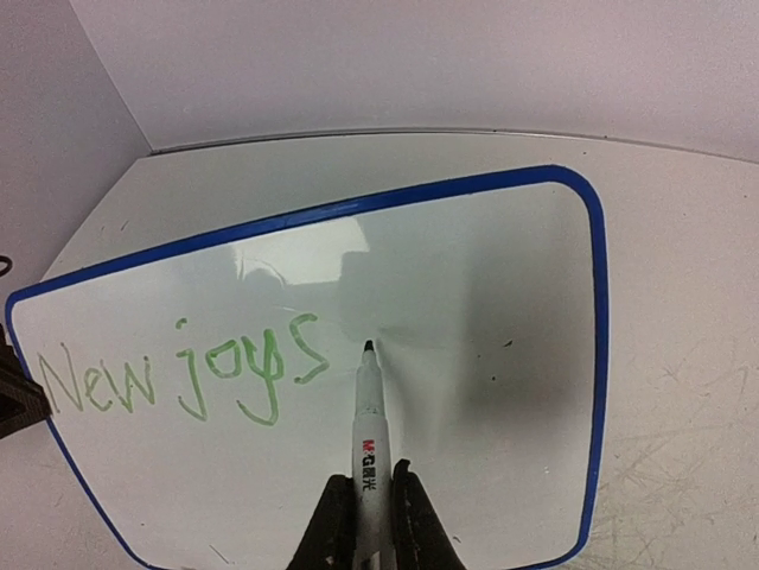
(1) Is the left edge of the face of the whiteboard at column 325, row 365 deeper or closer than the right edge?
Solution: Deeper.
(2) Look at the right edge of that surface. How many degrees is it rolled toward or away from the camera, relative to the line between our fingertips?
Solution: 7° toward the camera.
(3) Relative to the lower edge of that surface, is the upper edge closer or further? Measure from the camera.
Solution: Closer.
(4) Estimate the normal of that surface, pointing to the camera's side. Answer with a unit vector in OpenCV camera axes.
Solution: (-0.09, 0.25, -0.96)
